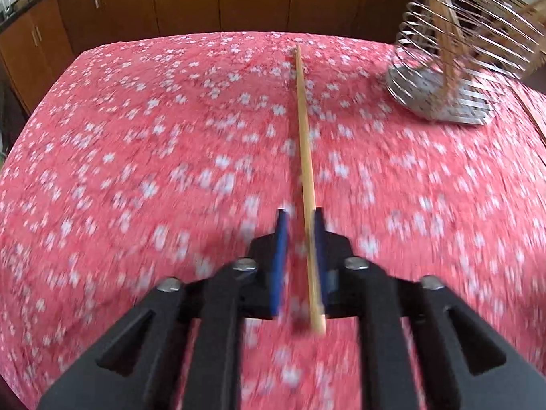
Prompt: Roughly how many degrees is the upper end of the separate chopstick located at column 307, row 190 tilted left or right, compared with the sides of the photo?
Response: 4 degrees left

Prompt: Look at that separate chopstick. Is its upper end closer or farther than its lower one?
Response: farther

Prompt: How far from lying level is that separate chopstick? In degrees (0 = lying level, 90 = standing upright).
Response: 0 degrees

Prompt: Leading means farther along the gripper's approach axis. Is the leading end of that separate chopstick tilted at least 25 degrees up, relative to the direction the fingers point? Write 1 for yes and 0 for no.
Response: 1

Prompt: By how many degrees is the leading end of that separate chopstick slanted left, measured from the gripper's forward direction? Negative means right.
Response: 3

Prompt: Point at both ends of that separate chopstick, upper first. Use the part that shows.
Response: column 298, row 45 and column 316, row 335

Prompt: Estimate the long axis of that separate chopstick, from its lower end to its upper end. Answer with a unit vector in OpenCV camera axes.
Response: [0.02, -0.90, 0.44]

